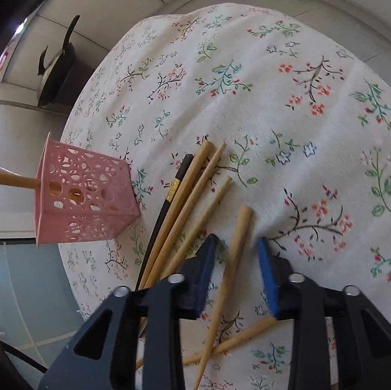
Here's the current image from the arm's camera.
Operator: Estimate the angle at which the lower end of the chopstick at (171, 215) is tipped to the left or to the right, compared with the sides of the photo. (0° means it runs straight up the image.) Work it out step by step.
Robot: Ends: lower (140, 289); upper (210, 142)
Result: Left by 25°
